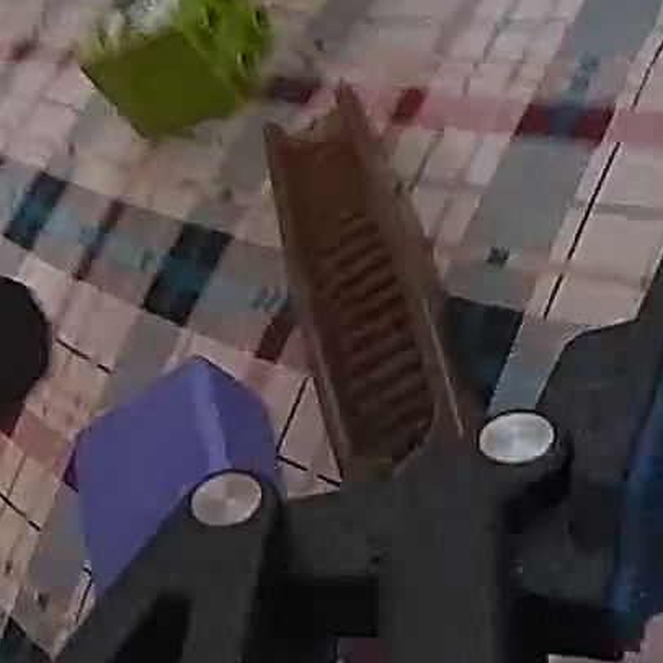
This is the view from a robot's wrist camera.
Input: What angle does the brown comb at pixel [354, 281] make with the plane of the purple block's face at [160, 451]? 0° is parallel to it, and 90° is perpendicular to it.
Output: 1°
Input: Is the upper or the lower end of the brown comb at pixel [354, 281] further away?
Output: upper
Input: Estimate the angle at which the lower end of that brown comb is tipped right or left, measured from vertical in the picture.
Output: right by 14°
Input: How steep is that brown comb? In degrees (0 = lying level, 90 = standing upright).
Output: 1°
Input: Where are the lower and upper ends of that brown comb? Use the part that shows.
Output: [408, 467] and [315, 91]
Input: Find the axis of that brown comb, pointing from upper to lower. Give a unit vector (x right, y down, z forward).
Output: x=0.15, y=0.75, z=-0.65
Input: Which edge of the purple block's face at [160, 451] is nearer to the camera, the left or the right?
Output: right
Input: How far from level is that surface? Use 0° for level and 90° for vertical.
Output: 0°
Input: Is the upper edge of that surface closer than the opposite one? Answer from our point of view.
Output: no
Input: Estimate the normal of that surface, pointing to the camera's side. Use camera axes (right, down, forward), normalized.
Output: x=-0.59, y=-0.44, z=-0.68
